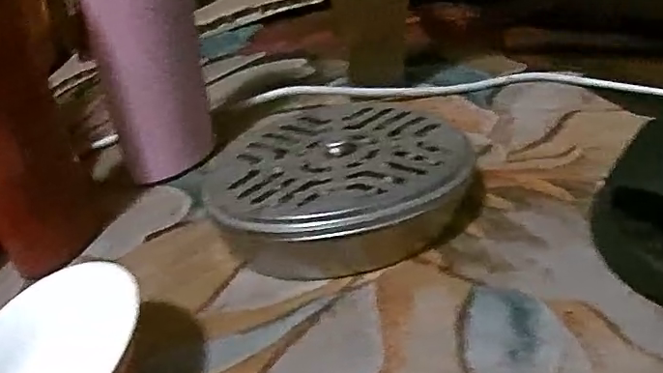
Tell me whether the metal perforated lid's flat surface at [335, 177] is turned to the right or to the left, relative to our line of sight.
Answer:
To the left
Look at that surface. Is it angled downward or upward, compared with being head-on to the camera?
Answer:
Upward
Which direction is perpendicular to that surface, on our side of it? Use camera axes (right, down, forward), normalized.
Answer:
(-0.11, -0.85, -0.52)
